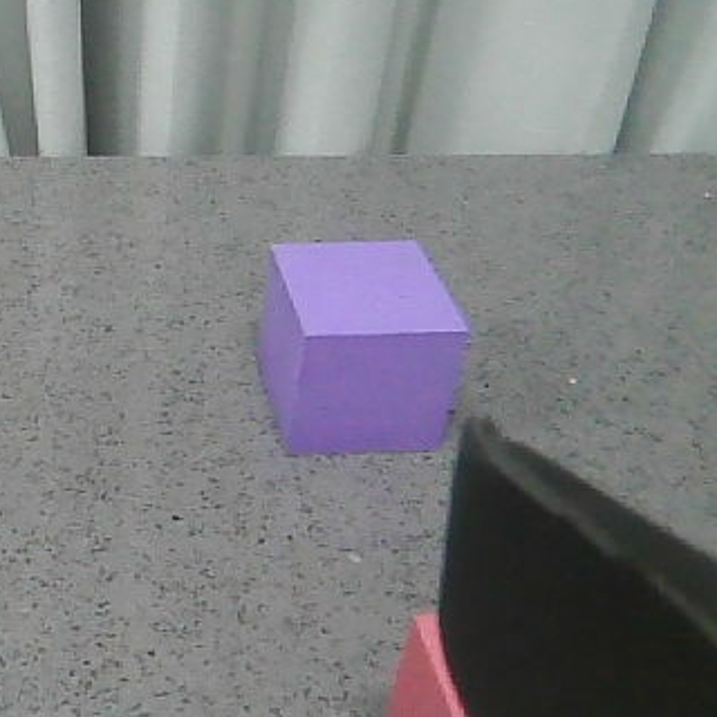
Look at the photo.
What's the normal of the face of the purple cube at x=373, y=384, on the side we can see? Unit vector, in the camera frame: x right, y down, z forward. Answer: (0.25, 0.63, -0.74)
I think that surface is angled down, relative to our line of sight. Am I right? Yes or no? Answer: yes
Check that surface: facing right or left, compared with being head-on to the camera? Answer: right
